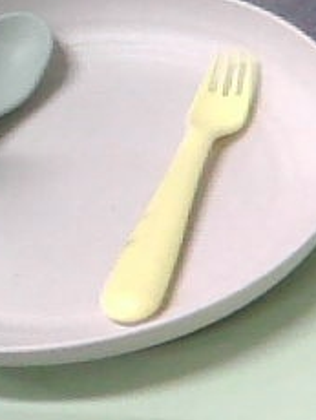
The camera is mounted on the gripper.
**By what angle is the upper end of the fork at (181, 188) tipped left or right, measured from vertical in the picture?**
24 deg right.

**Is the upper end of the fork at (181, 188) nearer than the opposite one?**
No.

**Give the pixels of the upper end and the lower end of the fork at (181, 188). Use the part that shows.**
(242, 51) and (120, 323)

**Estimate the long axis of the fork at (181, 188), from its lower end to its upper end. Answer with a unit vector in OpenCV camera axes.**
x=0.29, y=-0.62, z=0.73

